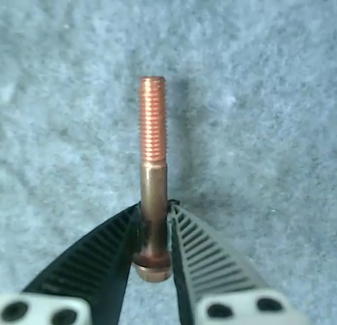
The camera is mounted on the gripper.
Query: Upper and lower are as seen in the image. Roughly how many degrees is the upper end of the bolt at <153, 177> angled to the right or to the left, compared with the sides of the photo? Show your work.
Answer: Ends: upper <152, 76>; lower <155, 282>
Result: 1° left
